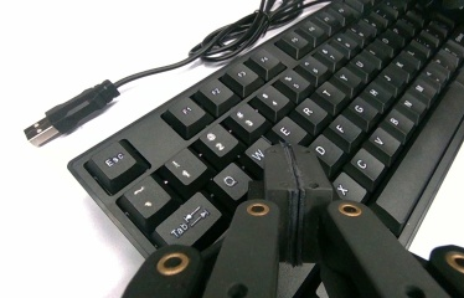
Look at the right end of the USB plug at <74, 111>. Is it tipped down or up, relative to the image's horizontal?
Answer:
up
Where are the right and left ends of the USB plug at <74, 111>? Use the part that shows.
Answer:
<114, 85> and <29, 140>
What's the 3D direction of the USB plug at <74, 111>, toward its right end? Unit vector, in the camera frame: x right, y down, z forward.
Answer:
[0.69, -0.65, 0.31]
